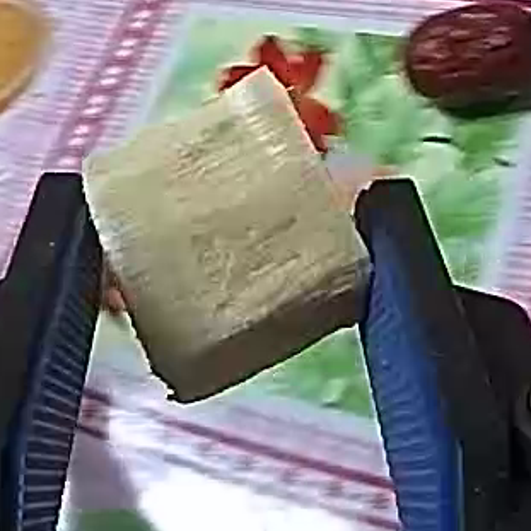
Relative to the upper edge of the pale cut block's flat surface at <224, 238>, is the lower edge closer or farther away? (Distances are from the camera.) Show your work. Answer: Normal (right, down, forward): (-0.28, -0.32, -0.90)
Result: closer
